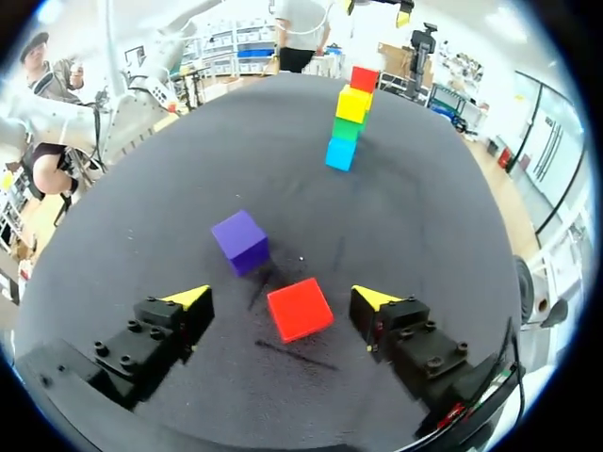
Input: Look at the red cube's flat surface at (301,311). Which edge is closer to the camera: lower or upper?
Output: The lower edge.
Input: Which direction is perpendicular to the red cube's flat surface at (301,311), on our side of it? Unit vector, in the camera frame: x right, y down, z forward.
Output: (0.08, -0.59, -0.81)
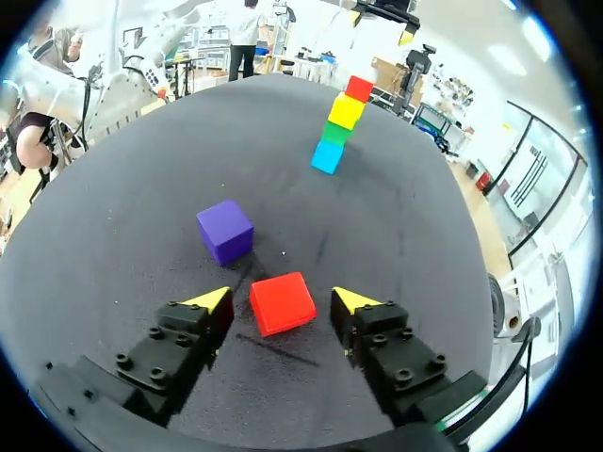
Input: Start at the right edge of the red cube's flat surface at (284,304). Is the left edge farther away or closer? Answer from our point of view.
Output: Closer.
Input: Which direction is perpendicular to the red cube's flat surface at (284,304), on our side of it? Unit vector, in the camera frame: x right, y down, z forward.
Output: (0.25, -0.58, -0.77)
